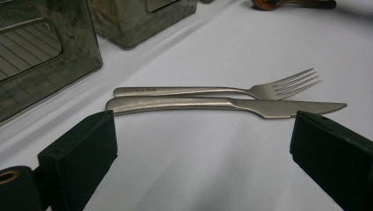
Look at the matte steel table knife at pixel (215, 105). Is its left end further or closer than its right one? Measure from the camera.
Closer
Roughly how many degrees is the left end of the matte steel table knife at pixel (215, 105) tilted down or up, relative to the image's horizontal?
Up by 2°
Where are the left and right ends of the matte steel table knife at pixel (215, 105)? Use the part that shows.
(106, 101) and (346, 109)
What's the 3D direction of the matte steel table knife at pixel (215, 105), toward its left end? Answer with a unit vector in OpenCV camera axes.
[-1.00, -0.03, -0.09]
